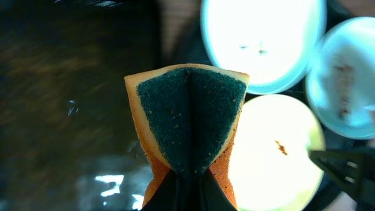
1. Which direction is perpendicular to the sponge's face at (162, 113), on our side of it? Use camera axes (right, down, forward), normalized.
(0.07, -0.05, -1.00)
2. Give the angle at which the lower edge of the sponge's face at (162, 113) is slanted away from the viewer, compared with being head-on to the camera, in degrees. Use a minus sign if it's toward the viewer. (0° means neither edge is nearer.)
0
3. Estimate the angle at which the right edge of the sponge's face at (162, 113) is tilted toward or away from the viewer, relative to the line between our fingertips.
Away by 4°
